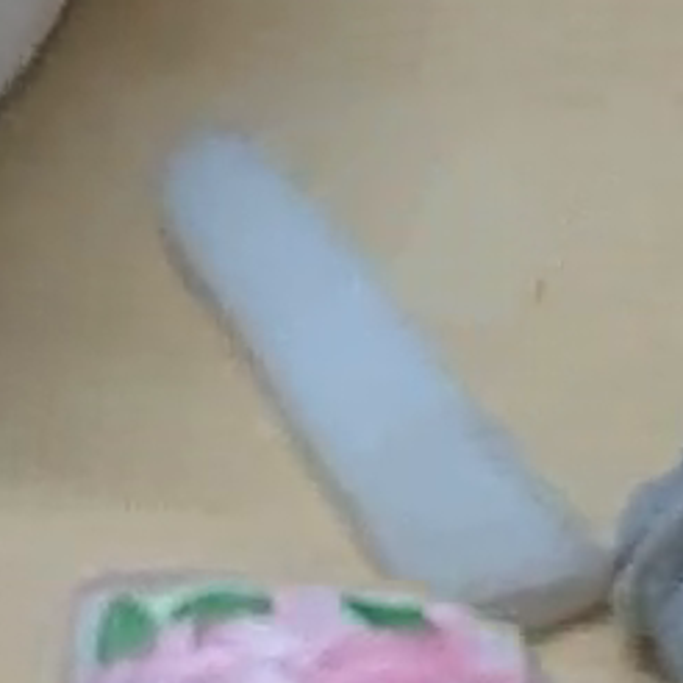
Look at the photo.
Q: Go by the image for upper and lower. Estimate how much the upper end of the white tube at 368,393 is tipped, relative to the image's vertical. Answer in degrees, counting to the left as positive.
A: 38
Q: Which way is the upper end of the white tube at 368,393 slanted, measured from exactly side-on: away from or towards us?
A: Away.
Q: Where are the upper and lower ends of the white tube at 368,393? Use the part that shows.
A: 175,149 and 558,639
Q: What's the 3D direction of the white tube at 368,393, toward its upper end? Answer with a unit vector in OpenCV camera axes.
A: [-0.42, -0.52, 0.74]
